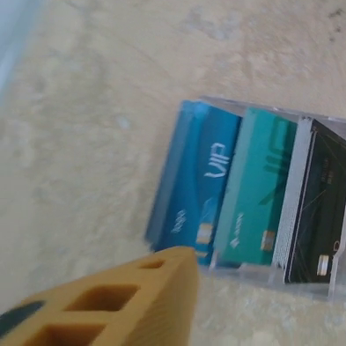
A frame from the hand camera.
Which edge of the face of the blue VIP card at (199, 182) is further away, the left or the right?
Right.
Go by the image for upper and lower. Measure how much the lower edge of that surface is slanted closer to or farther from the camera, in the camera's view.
0 degrees.
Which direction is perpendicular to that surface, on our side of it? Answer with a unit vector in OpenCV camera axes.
(0.20, -0.03, -0.98)
